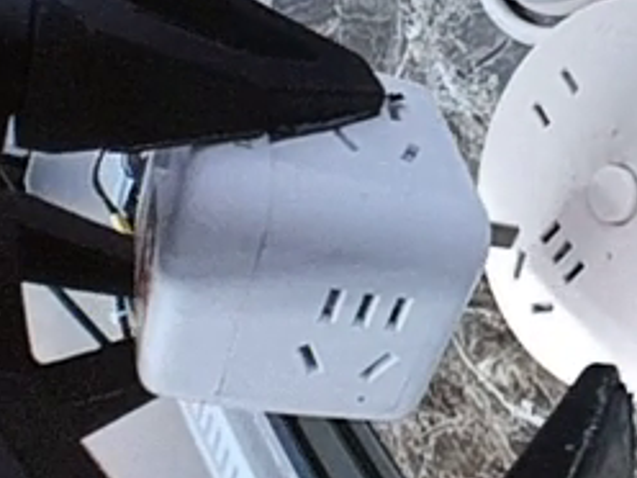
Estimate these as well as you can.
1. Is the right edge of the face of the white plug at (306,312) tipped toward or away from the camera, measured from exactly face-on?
Away
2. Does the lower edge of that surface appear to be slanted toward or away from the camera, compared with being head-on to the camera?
Away
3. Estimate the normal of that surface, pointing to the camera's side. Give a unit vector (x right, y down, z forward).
(0.12, 0.64, -0.76)
